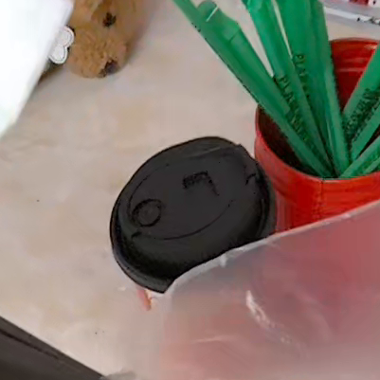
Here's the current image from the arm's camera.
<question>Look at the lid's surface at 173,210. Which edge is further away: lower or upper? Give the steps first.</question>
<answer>Normal (right, down, forward): [-0.19, -0.63, -0.75]
Result: Upper</answer>
